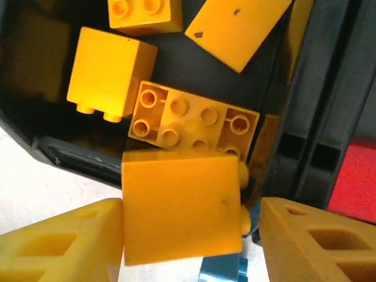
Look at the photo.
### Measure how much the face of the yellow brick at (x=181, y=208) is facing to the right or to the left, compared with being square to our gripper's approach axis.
6° right.

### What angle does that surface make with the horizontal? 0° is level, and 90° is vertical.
18°.

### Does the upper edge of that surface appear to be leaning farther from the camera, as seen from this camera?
No.

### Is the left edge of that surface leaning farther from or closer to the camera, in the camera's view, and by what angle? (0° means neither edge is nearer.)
4° closer.

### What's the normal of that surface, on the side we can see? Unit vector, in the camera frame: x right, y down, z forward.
[0.08, 0.09, -0.99]

